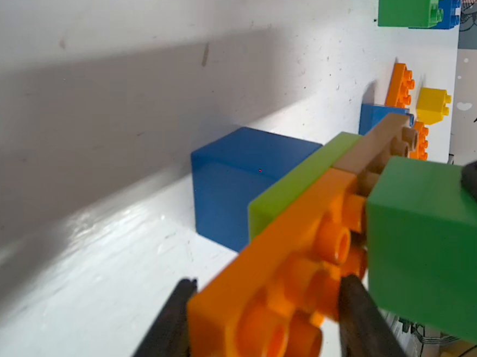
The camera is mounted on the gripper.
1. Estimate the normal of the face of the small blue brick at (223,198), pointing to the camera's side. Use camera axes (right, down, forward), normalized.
[-0.45, 0.41, -0.79]
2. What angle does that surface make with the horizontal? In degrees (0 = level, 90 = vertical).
78°
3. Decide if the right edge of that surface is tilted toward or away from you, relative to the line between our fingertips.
toward
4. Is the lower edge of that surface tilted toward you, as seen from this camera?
no
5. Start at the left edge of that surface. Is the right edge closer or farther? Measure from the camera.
closer
